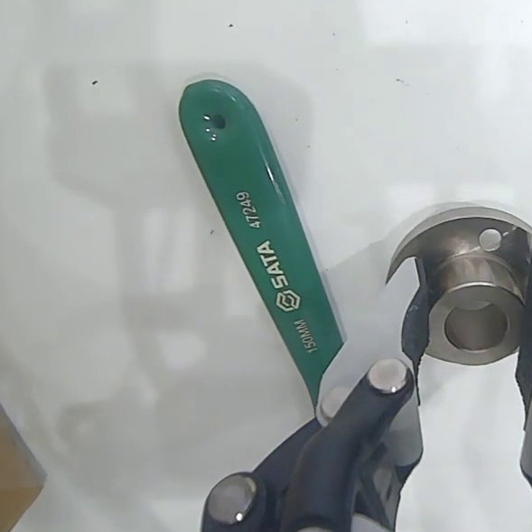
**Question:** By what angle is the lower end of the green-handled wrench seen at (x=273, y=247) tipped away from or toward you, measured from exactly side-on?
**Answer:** 14° away from me

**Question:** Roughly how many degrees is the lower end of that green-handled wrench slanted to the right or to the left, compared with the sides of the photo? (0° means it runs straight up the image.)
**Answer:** 24° to the right

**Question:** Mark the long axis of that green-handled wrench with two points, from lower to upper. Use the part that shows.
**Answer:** (x=339, y=392) and (x=200, y=81)

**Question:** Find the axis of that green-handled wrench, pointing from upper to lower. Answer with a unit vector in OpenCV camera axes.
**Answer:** (0.38, 0.89, 0.24)

